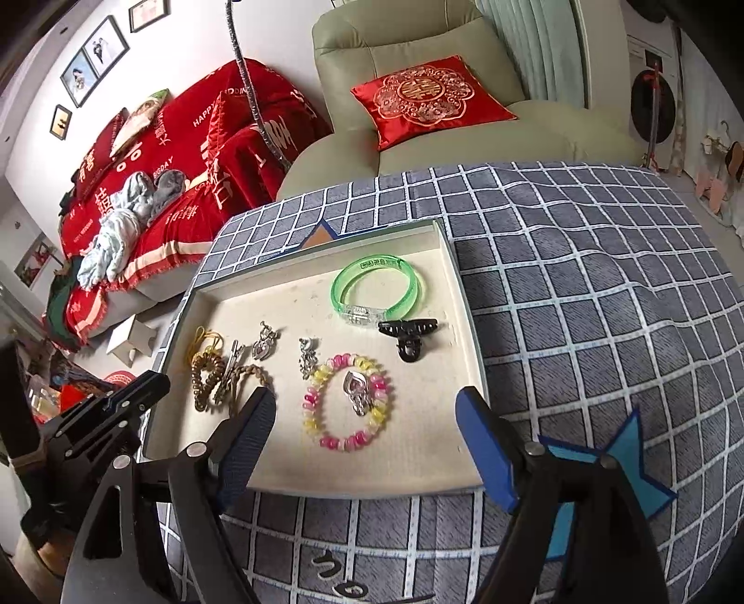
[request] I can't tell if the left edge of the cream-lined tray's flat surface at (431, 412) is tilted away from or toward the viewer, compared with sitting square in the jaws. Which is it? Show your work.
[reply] Normal (right, down, forward): x=-0.27, y=-0.60, z=-0.75
Line between the fingertips: x=1.00, y=0.00, z=0.03
Result: away
